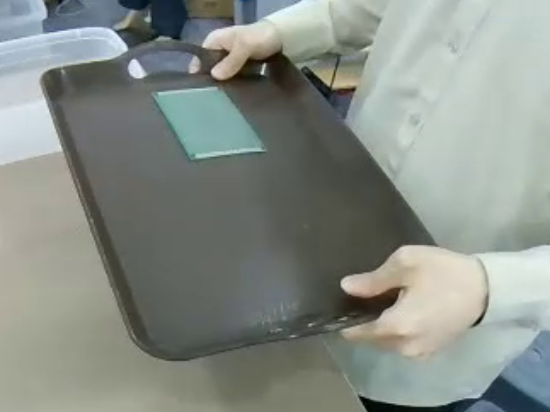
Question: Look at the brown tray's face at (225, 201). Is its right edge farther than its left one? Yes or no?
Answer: Yes.

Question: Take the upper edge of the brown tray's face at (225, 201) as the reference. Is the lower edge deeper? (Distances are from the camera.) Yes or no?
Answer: No.

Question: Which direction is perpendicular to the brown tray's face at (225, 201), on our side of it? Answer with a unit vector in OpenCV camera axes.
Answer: (0.21, -0.72, -0.66)

